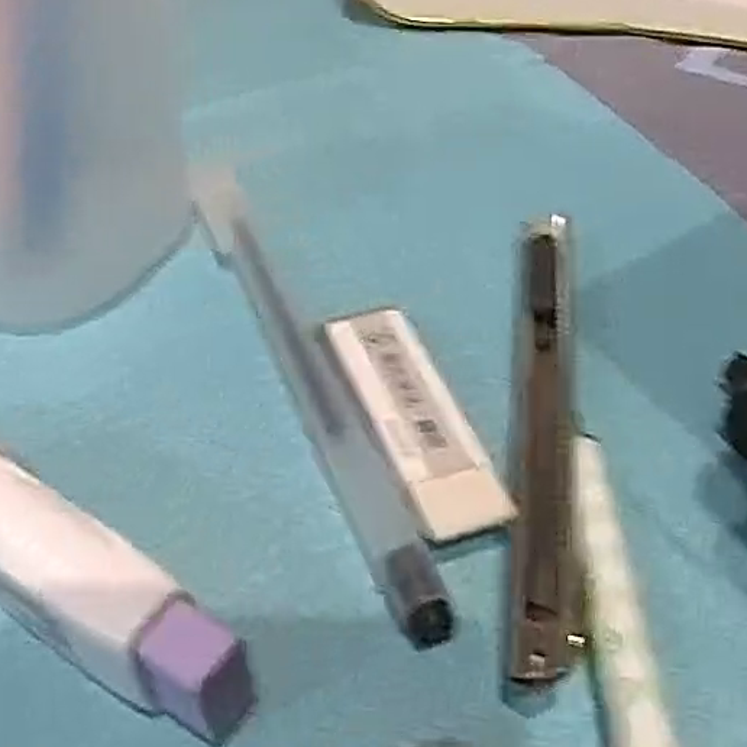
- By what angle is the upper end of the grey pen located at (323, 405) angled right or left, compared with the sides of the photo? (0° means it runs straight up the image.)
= 27° left
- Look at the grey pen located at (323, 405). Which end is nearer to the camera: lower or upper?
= lower
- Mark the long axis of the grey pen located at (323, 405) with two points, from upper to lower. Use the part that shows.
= (203, 171) and (445, 641)
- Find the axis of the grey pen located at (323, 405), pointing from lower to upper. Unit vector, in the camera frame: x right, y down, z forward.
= x=-0.37, y=-0.62, z=0.69
